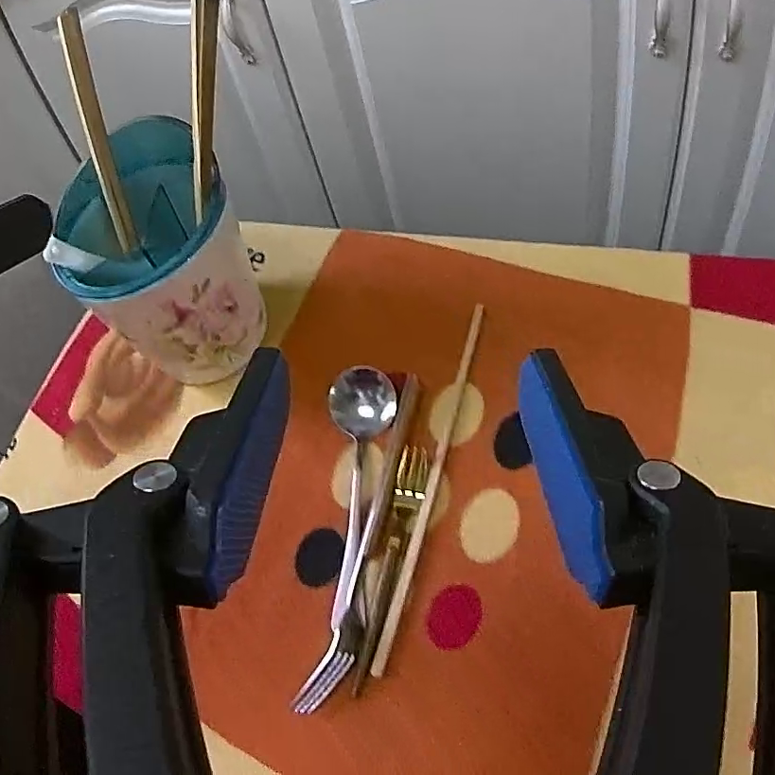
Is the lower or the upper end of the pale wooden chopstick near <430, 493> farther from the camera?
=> The upper end
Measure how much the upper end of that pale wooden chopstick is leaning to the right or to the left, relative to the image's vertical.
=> 16° to the right
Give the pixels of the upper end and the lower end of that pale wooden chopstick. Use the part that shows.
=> <480, 304> and <374, 676>
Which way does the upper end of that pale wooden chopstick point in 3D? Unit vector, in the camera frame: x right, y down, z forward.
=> x=0.28, y=-0.85, z=0.44
